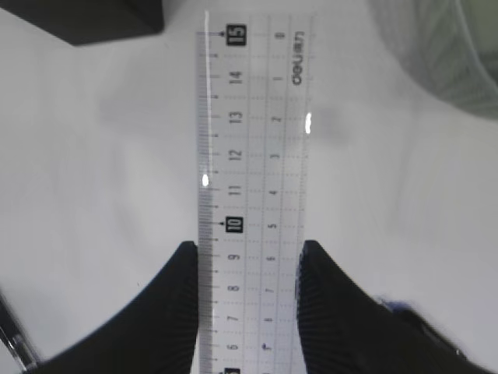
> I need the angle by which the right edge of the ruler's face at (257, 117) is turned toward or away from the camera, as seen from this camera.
toward by 2°
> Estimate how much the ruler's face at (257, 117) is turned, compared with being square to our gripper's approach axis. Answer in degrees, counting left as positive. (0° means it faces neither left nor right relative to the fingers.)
5
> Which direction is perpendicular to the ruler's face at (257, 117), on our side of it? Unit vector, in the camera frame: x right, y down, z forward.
(-0.05, 0.21, -0.98)
